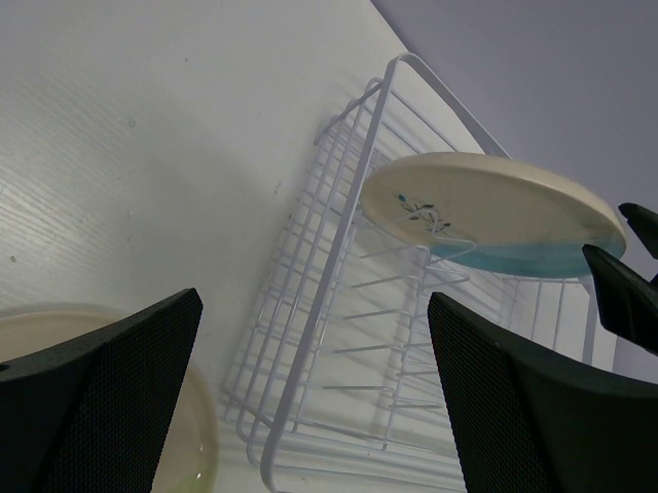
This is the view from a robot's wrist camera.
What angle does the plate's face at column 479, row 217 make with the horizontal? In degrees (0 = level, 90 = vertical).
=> 90 degrees
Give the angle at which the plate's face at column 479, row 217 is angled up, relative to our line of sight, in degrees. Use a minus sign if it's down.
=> -63
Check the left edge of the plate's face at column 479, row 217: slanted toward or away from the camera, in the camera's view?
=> away from the camera
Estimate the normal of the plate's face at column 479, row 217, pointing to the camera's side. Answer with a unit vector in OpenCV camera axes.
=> (-0.32, 0.90, -0.29)
